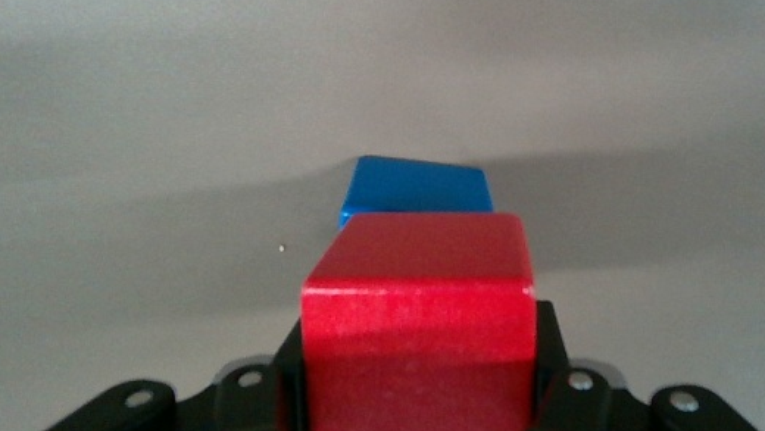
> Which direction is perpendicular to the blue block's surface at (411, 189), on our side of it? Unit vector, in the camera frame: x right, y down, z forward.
[0.10, -0.86, -0.50]
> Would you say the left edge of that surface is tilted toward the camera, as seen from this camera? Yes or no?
Yes.
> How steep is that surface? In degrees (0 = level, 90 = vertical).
86°.
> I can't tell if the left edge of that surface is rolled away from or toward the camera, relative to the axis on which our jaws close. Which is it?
Toward.
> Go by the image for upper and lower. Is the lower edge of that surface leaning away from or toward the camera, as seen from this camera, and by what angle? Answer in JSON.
{"direction": "toward", "degrees": 62}
